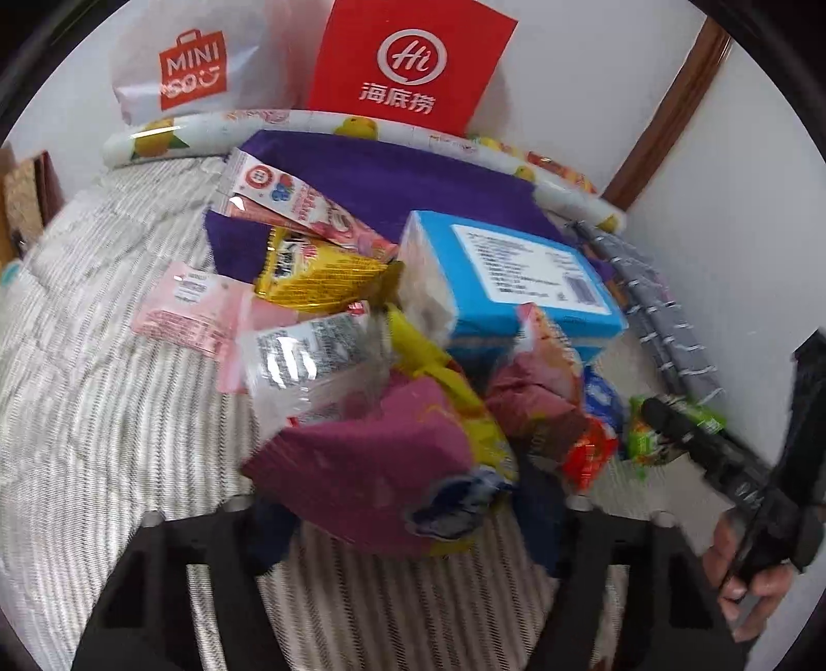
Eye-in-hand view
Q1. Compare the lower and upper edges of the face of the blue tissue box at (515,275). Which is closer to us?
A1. The lower edge.

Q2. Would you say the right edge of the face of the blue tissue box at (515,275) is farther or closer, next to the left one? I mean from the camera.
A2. Farther.

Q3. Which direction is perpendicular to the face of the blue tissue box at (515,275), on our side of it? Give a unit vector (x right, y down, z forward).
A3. x=0.32, y=-0.57, z=-0.75

